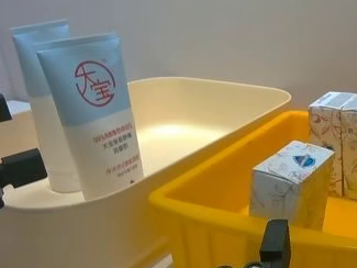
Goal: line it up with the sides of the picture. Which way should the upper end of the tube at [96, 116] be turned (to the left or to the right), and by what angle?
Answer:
turn it right by 14 deg
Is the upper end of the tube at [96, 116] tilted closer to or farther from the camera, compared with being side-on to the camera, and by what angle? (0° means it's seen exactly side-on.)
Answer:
closer by 5 deg
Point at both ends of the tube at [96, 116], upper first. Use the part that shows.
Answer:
[75, 36] and [115, 192]
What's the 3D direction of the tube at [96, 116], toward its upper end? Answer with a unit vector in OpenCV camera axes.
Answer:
x=-0.19, y=-0.97, z=-0.15
